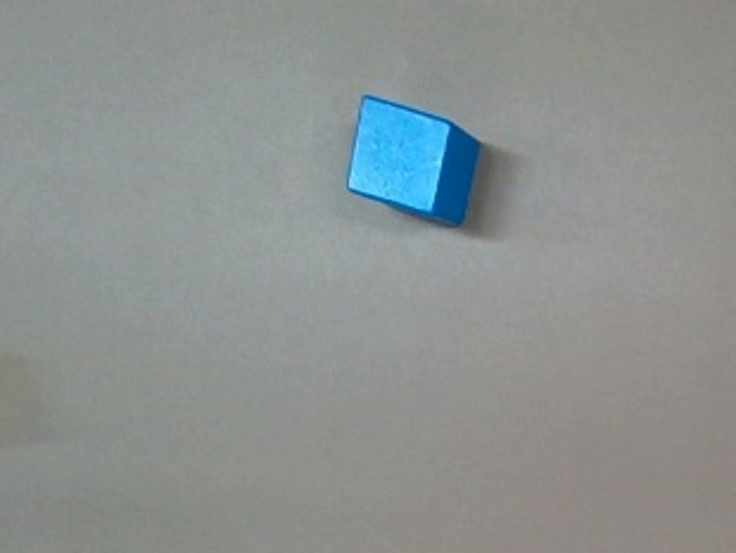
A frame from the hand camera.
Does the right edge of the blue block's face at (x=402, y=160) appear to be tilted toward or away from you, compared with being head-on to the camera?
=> toward
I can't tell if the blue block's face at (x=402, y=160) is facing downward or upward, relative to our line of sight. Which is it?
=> up
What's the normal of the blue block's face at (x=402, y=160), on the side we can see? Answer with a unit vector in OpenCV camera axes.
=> x=-0.39, y=-0.07, z=-0.92
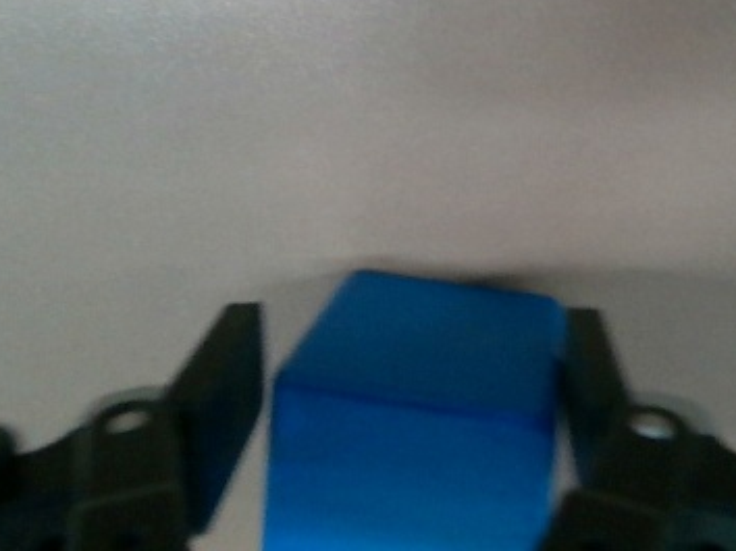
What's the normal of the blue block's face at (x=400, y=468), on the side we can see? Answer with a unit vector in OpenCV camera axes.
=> x=-0.23, y=0.32, z=-0.92
